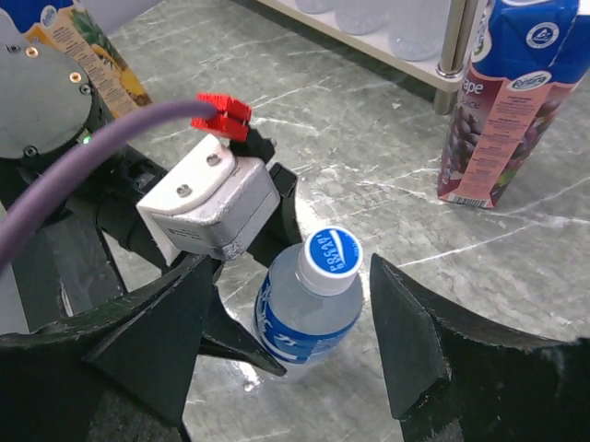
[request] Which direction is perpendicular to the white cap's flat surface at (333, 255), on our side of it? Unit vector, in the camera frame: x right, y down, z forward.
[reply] [0.15, -0.45, -0.88]
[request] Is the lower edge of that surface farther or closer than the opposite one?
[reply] Closer.
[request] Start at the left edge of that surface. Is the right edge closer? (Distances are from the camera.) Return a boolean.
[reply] False
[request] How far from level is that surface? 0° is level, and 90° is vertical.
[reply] 20°.
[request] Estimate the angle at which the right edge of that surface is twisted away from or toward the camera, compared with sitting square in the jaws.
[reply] Away from the camera by 10°.
